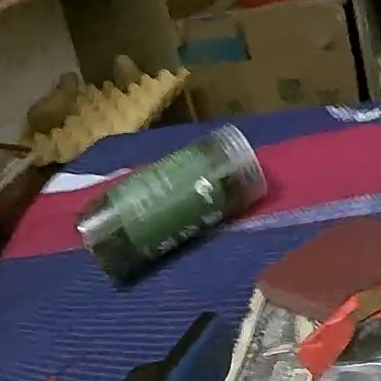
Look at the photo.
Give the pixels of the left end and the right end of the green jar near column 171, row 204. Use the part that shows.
column 90, row 256 and column 255, row 154
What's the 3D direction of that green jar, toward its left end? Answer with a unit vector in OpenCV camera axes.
x=-0.86, y=0.49, z=-0.13
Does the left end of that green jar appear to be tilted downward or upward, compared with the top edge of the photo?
downward
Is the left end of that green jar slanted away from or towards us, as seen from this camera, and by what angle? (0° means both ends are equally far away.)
5° towards us
